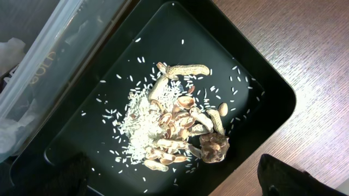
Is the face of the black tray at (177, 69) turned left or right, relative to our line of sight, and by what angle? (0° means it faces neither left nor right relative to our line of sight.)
right by 4°

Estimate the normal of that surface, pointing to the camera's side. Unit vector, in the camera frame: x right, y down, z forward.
(0.06, 0.22, -0.97)

